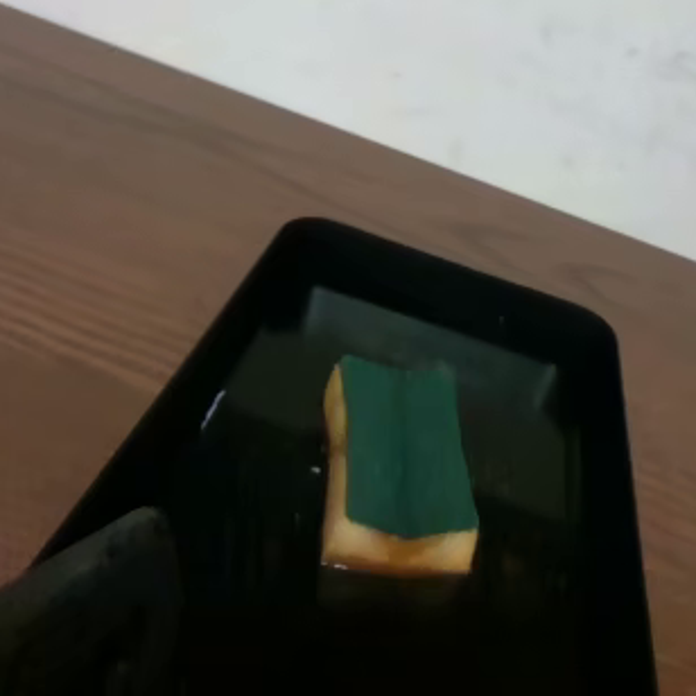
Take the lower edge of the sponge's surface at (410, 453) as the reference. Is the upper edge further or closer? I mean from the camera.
Further.
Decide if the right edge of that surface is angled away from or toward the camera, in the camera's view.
Away from the camera.
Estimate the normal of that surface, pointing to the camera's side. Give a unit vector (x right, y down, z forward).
x=0.19, y=-0.72, z=-0.67
